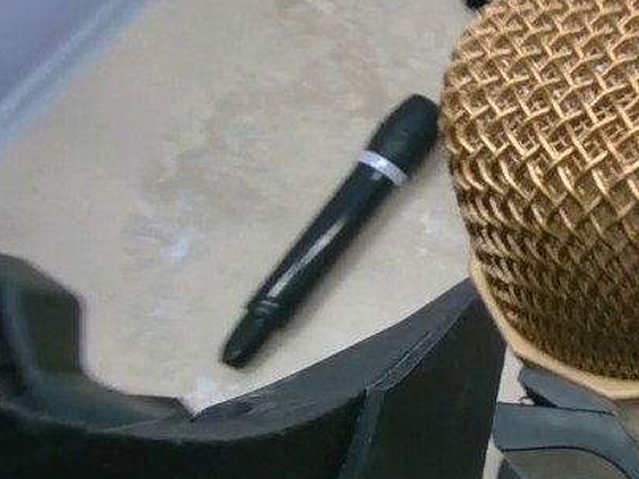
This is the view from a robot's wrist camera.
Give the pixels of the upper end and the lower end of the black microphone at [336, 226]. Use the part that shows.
[434, 103] and [227, 364]

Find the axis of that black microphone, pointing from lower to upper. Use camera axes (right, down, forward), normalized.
x=0.58, y=-0.81, z=0.06

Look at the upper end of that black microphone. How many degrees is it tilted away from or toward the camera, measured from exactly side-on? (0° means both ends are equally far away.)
Away by 5°

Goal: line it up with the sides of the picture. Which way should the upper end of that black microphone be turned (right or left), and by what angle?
Turn it left by 38°

